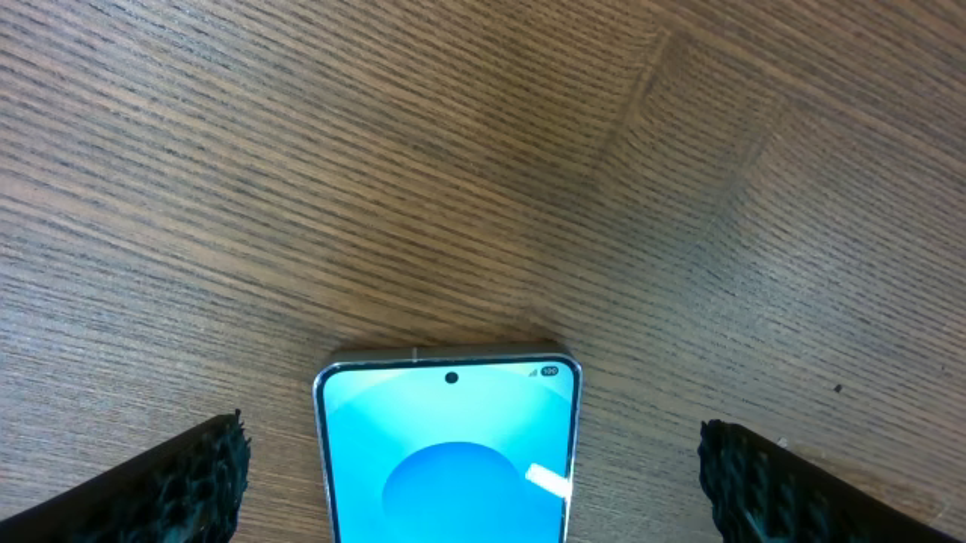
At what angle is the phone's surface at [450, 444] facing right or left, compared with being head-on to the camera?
4° right.
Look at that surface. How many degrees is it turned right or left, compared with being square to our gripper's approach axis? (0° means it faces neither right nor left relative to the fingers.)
7° right.
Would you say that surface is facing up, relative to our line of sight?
No.
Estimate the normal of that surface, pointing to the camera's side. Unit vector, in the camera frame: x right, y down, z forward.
x=0.11, y=0.34, z=-0.93
